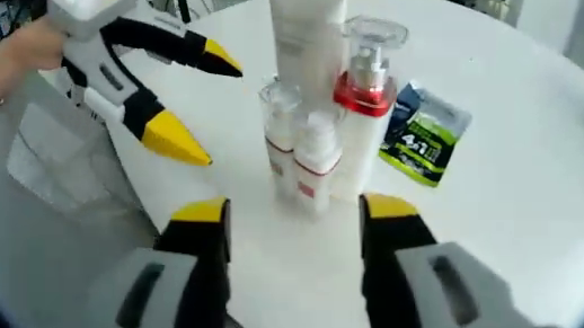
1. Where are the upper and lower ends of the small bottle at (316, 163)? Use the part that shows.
(318, 110) and (313, 215)
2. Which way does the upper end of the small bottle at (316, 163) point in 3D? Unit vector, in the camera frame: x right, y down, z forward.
(-0.03, -0.67, -0.74)
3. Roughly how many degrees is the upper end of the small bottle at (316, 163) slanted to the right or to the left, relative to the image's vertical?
To the right by 3 degrees
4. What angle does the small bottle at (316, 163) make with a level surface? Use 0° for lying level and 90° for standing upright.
82 degrees
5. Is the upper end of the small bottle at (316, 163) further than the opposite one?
No
